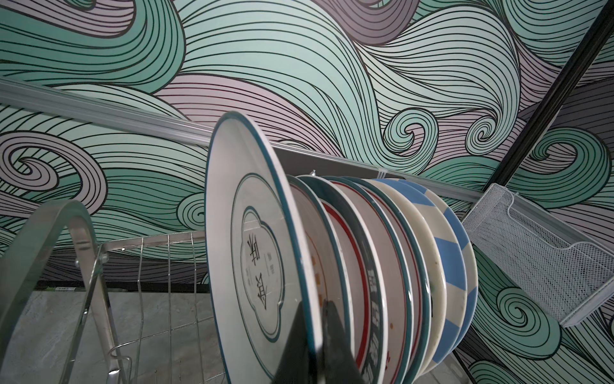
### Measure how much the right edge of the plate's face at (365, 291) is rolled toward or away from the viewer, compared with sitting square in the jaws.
52 degrees toward the viewer.

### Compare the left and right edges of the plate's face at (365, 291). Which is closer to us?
The right edge.

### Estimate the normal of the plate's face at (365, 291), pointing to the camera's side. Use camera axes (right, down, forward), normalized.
[-0.80, -0.12, -0.58]

